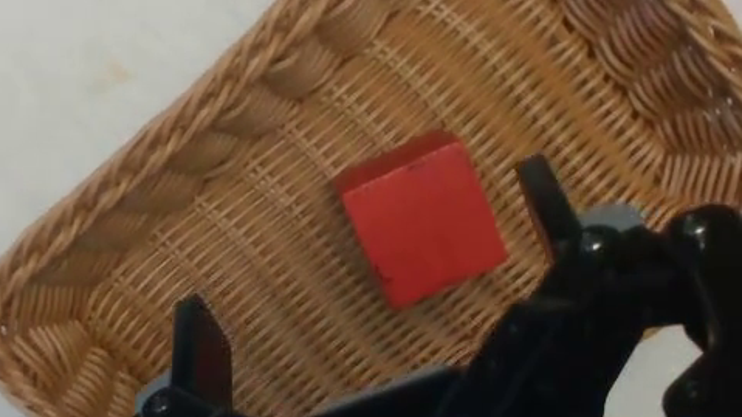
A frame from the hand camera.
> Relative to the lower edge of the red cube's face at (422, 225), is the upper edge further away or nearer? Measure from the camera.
Nearer.
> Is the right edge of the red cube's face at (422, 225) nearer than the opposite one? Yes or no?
No.
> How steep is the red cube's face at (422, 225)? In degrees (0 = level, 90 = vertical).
2 degrees.
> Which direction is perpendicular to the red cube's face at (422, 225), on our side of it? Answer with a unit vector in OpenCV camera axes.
(0.11, 0.14, -0.98)
